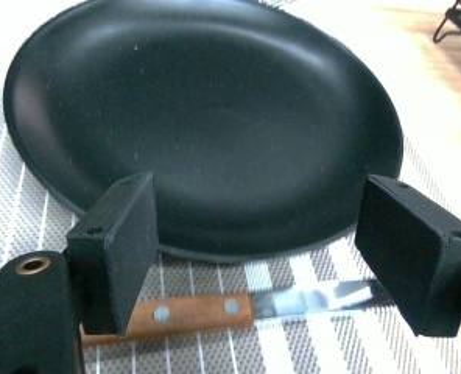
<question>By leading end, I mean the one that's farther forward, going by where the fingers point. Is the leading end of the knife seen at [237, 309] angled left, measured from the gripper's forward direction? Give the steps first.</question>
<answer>Ends: right [389, 290]; left [83, 328]
Axis, left to right (right, down, forward): [0.94, 0.00, 0.34]
Fingers: [-0.01, -0.30, 0.95]
Result: No</answer>
